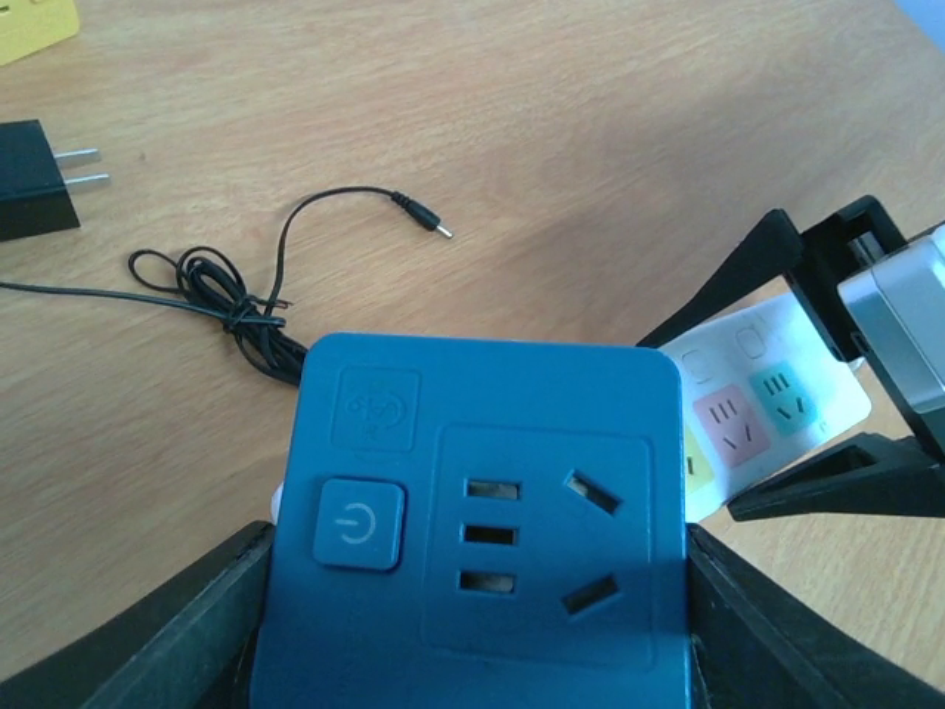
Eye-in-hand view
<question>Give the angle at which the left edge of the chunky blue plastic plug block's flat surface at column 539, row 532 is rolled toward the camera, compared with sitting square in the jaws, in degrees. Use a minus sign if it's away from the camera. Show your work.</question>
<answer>Normal (right, down, forward): [-0.04, -0.30, -0.95]
Line between the fingertips: [1.00, 0.01, -0.01]
Result: -2</answer>
